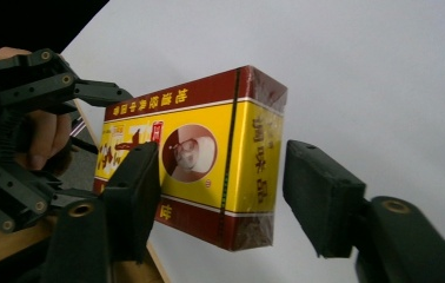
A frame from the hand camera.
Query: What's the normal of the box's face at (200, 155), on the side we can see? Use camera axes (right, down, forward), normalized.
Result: [-0.66, -0.15, -0.73]
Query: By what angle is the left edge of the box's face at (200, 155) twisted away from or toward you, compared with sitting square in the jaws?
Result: away by 47°
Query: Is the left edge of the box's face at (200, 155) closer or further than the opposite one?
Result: further
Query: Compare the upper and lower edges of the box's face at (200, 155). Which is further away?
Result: upper
